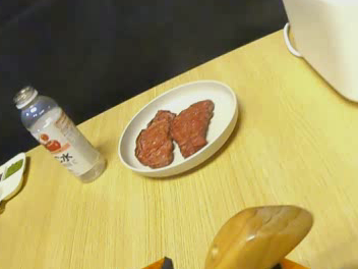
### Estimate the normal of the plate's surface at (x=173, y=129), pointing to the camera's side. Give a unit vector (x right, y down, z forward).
(-0.47, -0.66, -0.58)

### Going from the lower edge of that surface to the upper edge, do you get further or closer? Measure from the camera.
further

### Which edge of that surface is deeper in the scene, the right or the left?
left

